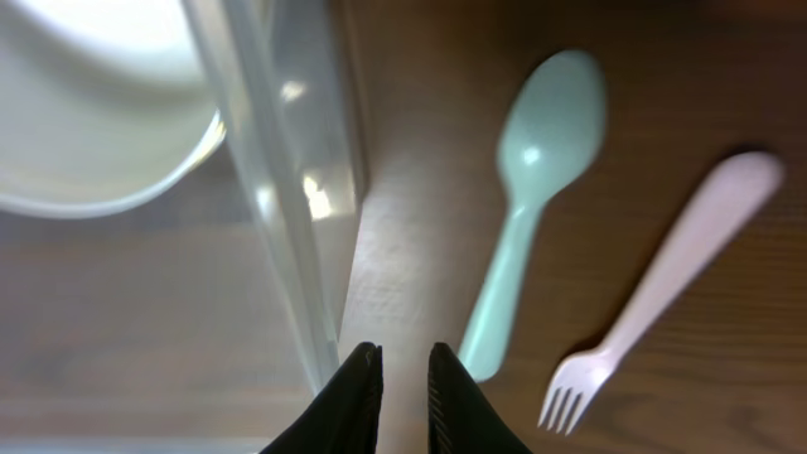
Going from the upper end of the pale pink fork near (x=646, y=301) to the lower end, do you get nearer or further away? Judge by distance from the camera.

Further away

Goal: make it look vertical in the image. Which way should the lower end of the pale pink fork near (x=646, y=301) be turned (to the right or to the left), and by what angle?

Turn it 40 deg right

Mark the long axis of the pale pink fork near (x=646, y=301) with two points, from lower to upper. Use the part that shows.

(x=541, y=428) and (x=767, y=154)

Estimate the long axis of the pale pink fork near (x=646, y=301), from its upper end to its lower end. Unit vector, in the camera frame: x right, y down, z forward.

[-0.27, 0.80, 0.53]

